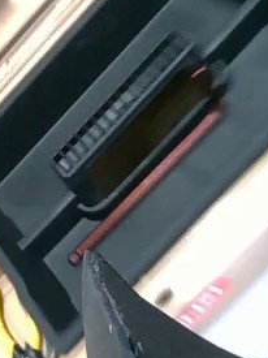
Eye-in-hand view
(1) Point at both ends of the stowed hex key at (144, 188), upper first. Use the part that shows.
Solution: (221, 109) and (70, 262)
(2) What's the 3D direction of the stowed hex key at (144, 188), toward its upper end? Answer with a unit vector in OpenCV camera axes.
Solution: (0.70, -0.71, 0.06)
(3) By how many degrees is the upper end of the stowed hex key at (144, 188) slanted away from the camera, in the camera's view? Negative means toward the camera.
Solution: 4
